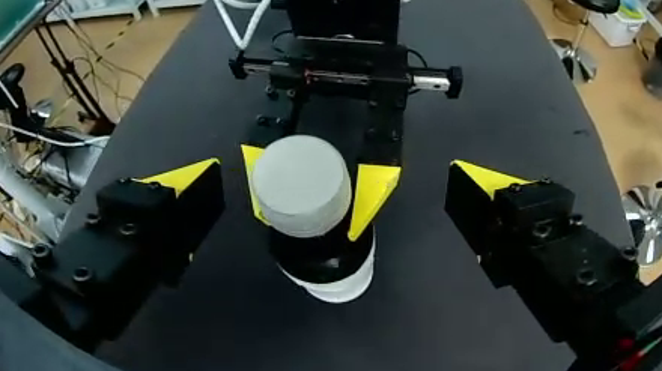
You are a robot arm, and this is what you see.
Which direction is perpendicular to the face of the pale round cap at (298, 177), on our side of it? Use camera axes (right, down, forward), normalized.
x=-0.07, y=-0.41, z=-0.91
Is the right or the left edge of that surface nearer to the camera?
The right edge
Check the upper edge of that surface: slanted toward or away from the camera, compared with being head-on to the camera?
Away from the camera
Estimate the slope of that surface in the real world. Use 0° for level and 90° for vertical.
3 degrees
